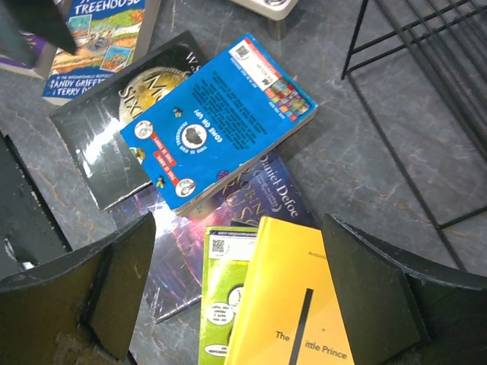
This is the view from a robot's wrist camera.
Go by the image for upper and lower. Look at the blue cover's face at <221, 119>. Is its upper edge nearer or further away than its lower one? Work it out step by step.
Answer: Normal (right, down, forward): (-0.11, -0.21, -0.97)
Result: Further away
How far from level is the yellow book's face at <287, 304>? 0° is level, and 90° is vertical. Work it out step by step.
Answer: Normal (right, down, forward): (-0.13, -0.13, -0.98)
Up: (-0.15, -0.22, -0.96)
Result: 6 deg
